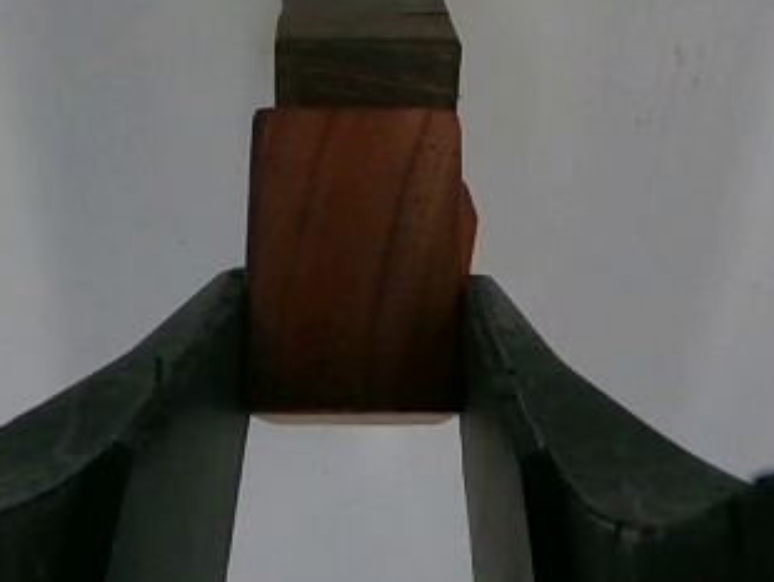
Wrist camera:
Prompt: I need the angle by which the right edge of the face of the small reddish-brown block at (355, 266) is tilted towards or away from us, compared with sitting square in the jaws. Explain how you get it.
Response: Normal (right, down, forward): [0.02, 0.00, -1.00]
Line between the fingertips: [1.00, 0.00, -0.02]
Result: 2 degrees away from us

